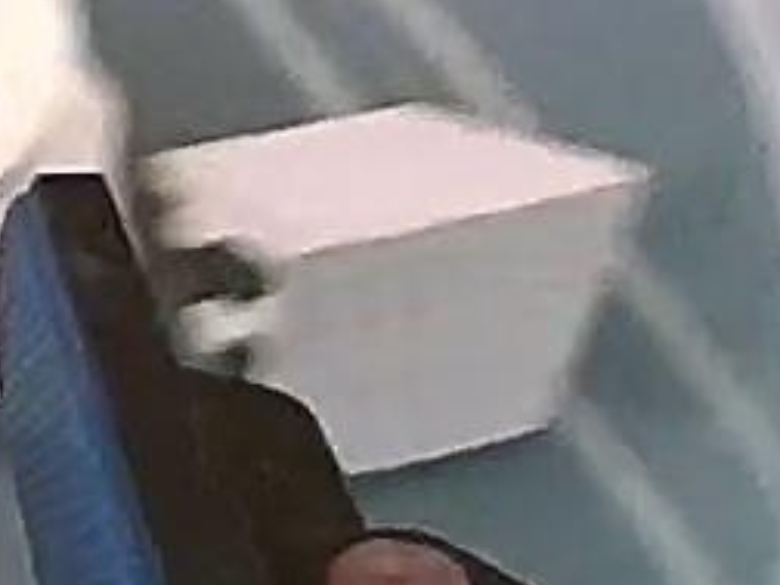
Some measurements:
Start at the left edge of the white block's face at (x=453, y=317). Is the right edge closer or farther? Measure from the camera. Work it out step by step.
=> Normal (right, down, forward): (0.28, 0.78, -0.56)
Result: farther
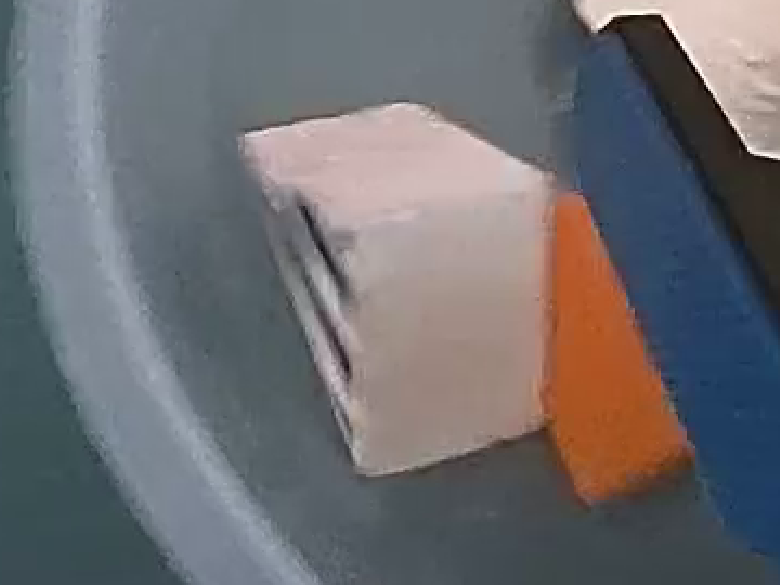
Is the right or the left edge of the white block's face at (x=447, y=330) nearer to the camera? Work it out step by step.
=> Normal (right, down, forward): (0.42, 0.26, -0.87)
Result: the left edge
